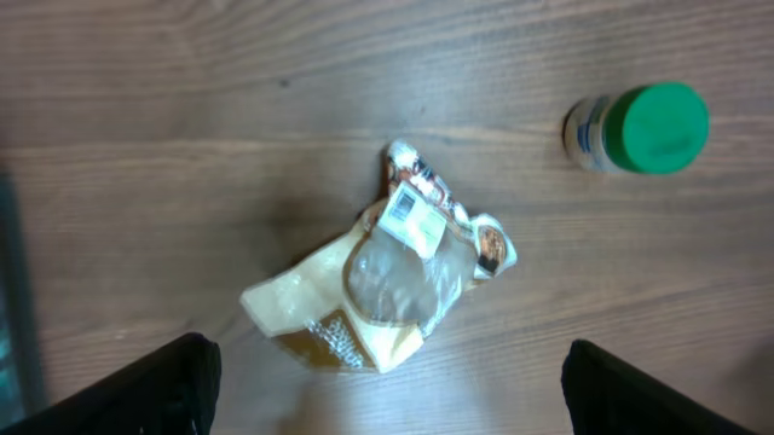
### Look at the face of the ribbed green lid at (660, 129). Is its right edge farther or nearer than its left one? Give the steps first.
Normal (right, down, forward): x=0.08, y=0.18, z=-0.98
Result: farther

